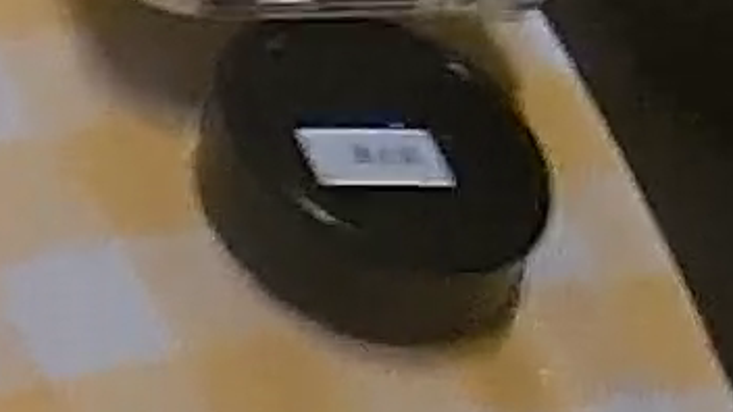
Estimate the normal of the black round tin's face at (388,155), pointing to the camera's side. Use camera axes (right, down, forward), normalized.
(0.34, -0.59, -0.73)
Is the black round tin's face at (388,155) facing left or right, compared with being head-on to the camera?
right
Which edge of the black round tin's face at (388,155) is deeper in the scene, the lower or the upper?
upper
